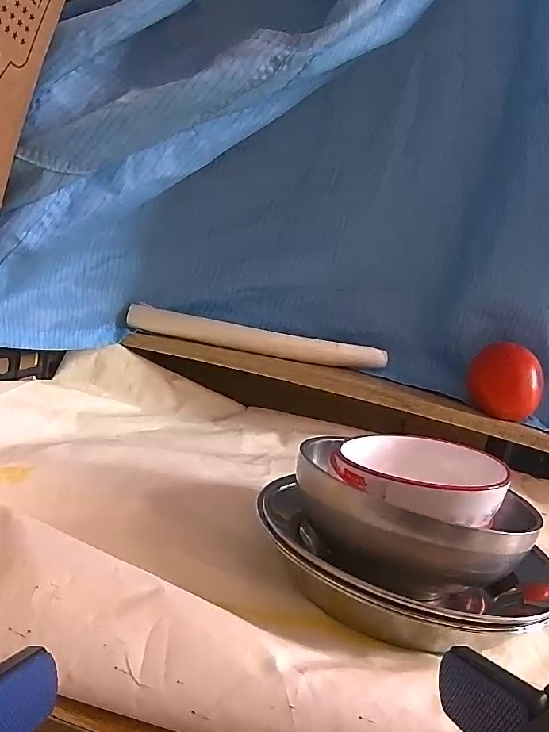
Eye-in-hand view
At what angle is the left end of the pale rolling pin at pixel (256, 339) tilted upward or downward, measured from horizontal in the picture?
11 degrees up
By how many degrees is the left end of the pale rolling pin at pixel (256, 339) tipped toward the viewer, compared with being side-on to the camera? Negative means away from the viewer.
5
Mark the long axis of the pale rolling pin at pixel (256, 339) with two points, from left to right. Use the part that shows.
(126, 317) and (386, 367)
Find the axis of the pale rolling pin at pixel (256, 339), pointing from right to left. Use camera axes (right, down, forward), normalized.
(-0.97, -0.19, -0.12)
